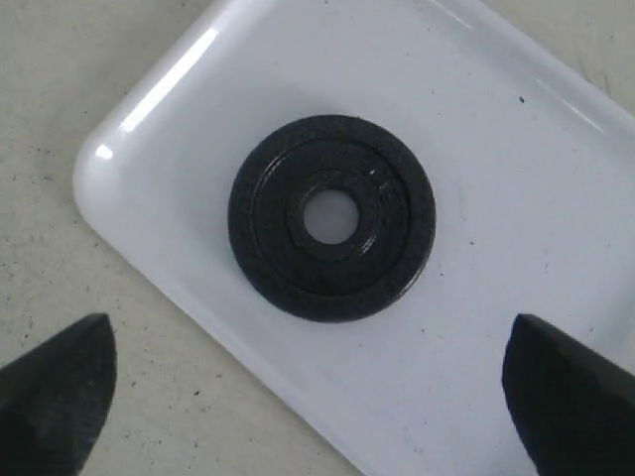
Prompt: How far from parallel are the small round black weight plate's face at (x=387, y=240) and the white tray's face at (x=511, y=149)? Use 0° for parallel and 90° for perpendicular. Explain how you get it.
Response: Normal (right, down, forward): x=-0.04, y=-0.09, z=-1.00
Other normal: x=0.00, y=-0.10, z=-0.99
Result: 3°

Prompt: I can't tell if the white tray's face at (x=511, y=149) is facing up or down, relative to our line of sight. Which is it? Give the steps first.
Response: Normal (right, down, forward): x=0.00, y=-0.10, z=-0.99
Result: Up

